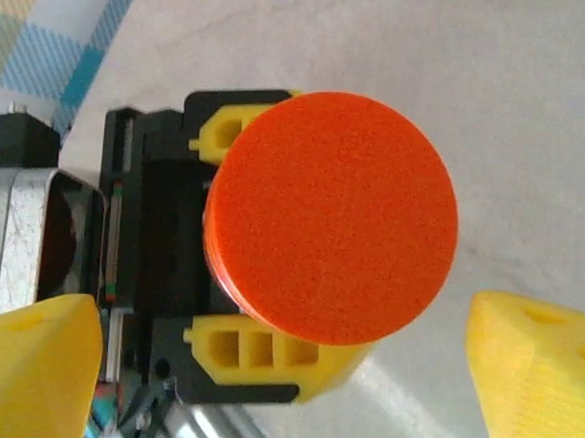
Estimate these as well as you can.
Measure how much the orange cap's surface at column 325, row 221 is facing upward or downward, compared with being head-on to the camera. up by 3 deg
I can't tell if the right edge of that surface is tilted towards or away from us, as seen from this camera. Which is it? away
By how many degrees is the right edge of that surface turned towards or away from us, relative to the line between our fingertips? away by 3 deg
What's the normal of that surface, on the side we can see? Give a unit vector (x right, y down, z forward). x=0.08, y=-0.05, z=-1.00
